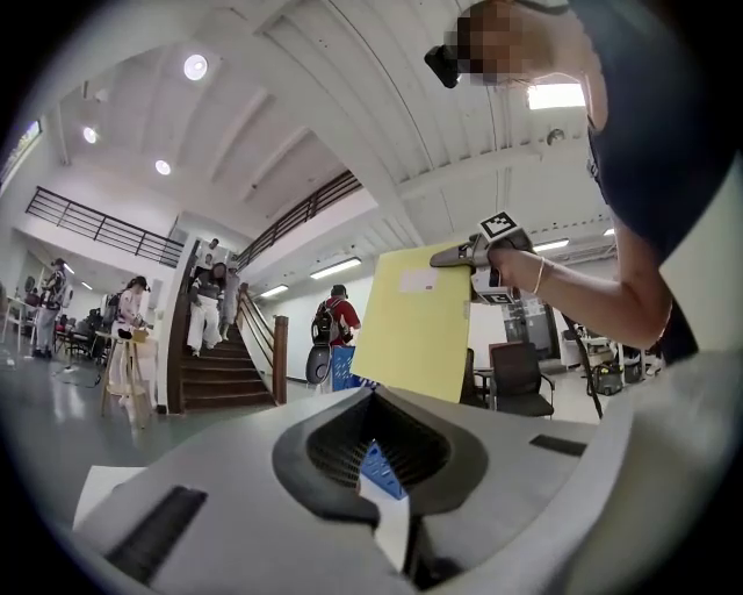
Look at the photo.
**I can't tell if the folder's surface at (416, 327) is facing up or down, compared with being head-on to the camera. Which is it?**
Up.

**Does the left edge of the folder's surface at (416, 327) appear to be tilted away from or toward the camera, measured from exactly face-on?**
Away.

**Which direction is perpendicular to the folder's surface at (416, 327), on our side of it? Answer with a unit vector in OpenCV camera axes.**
(-0.55, -0.39, -0.73)

